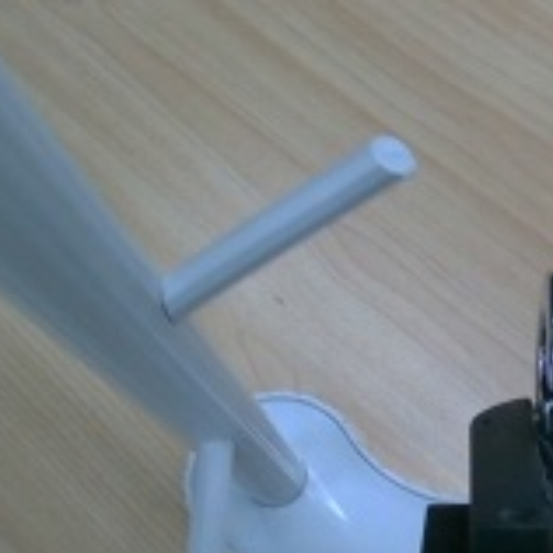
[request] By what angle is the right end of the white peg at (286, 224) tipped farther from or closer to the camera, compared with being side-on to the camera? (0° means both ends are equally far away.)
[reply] Closer by 31 degrees
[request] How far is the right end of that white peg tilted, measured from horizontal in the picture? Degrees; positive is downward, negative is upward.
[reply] -33
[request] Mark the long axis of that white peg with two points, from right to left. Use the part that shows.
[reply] (408, 147) and (162, 303)
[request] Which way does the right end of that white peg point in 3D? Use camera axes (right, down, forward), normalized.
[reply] [0.71, -0.45, -0.54]
